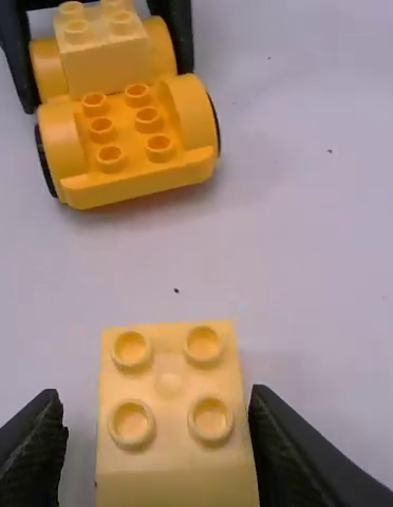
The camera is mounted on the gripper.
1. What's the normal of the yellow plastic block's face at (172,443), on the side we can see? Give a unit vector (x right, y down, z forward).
x=0.02, y=-0.62, z=-0.79
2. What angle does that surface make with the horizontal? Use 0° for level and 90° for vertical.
2°
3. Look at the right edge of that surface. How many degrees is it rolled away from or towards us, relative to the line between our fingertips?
3° towards
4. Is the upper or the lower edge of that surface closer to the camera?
lower
